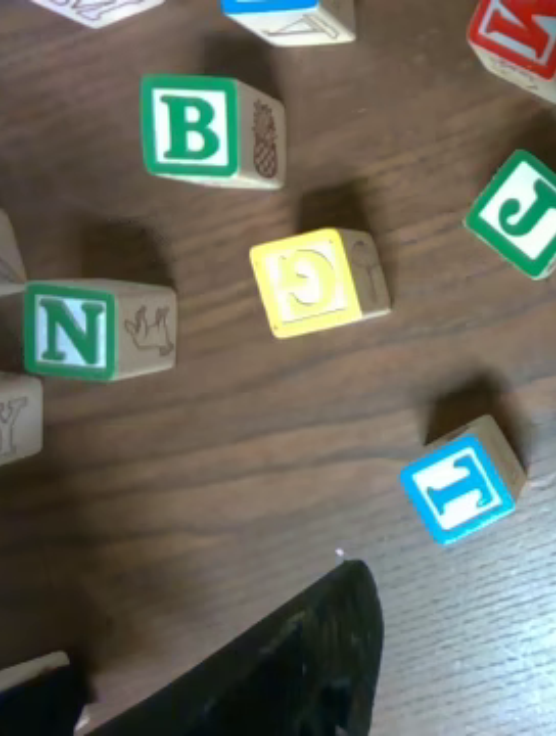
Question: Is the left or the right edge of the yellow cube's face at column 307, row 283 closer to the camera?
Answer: The right edge.

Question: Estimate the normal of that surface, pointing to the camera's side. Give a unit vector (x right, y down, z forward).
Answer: x=-0.45, y=0.16, z=-0.88

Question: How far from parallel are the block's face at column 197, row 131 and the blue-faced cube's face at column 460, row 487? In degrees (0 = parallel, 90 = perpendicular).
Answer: 2°.

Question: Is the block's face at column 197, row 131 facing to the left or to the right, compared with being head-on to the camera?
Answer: To the left.

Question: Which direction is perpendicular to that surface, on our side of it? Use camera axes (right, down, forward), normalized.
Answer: x=-0.45, y=0.15, z=-0.88

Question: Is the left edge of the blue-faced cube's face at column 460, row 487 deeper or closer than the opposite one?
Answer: Deeper.

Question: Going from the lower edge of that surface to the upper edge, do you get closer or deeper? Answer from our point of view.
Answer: Closer.

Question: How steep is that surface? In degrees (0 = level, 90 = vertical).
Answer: 1°.

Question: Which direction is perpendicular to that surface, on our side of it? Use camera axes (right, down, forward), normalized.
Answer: x=-0.47, y=0.13, z=-0.87

